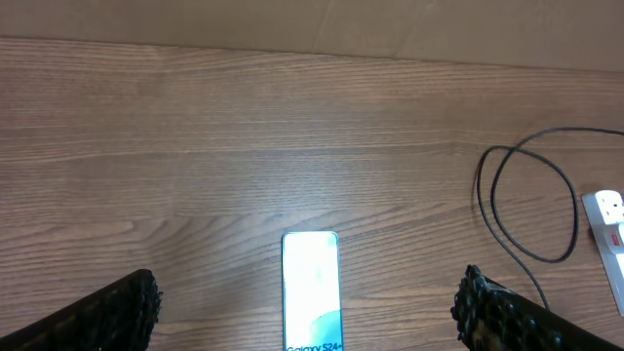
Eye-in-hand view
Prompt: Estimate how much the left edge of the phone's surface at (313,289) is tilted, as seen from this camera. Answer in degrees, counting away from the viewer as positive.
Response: -12

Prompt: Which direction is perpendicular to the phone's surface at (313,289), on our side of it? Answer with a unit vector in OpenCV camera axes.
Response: [0.20, -0.25, -0.95]

